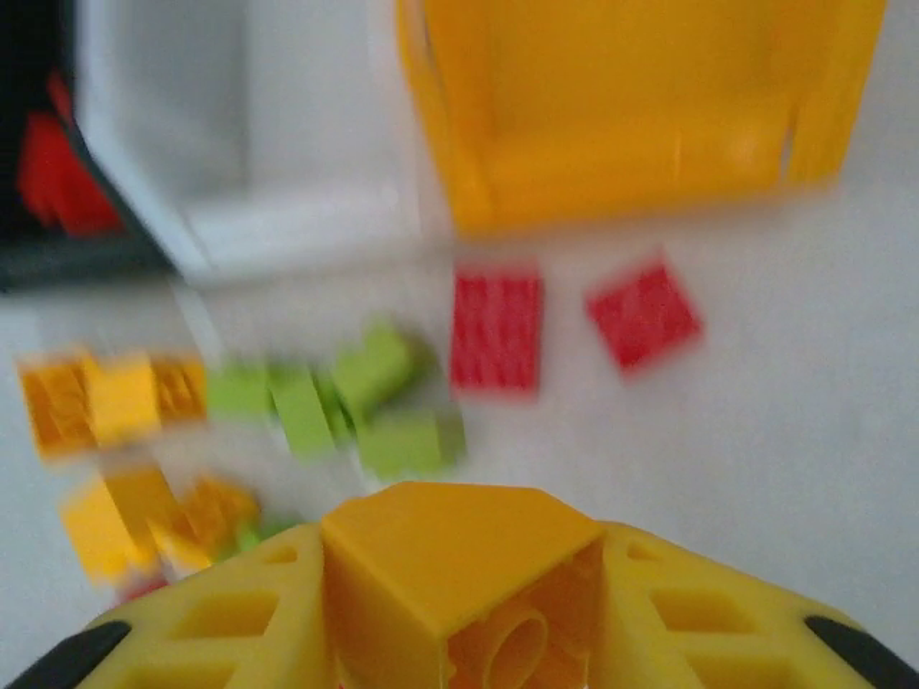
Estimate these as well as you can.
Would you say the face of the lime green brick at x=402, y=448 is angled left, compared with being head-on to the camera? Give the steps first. Normal (right, down, forward): [-0.30, -0.06, -0.95]
Result: Yes
